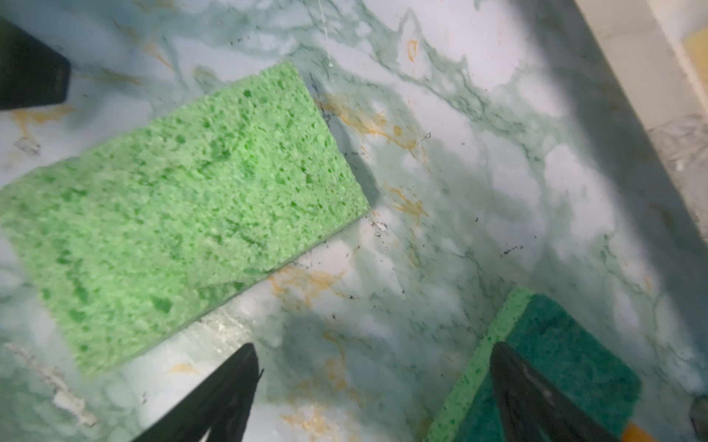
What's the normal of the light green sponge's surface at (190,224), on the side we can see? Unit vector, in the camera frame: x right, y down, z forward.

(0.10, -0.05, -0.99)

